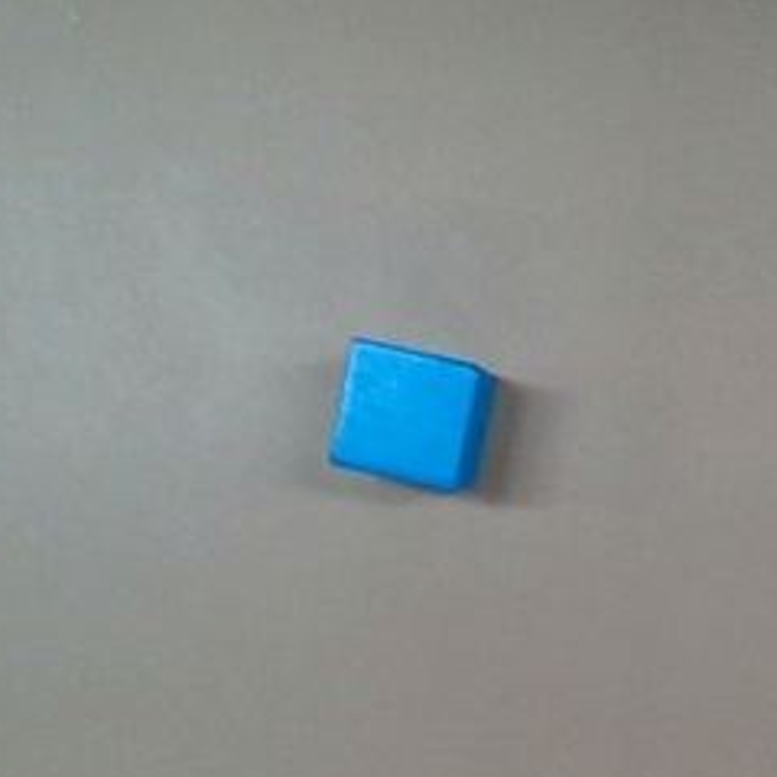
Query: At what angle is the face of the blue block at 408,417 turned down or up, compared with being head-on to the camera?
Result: Up by 2°
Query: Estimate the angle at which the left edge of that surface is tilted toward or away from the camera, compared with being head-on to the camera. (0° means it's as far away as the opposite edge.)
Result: Away from the camera by 11°
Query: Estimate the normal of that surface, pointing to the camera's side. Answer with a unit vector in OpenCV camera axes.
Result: x=-0.20, y=-0.05, z=-0.98
